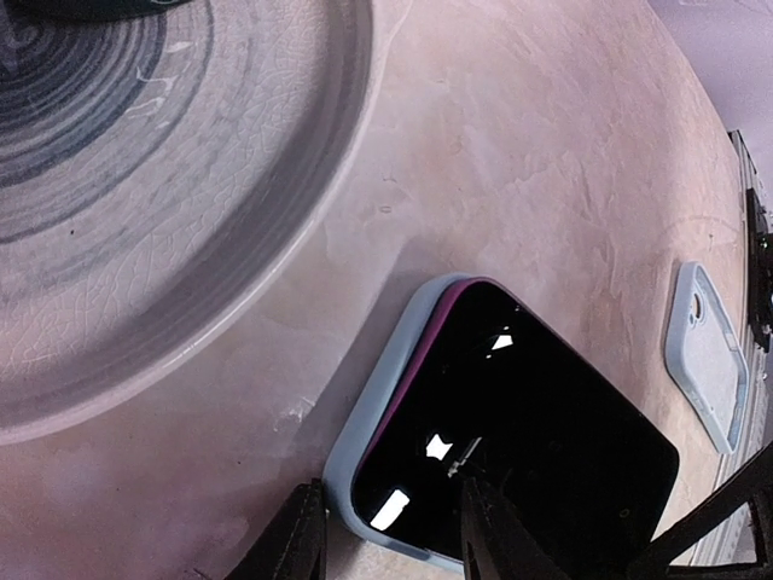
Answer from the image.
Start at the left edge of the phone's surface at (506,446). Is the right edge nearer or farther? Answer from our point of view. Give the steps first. Normal (right, down, forward): (0.44, -0.15, -0.89)
Result: farther
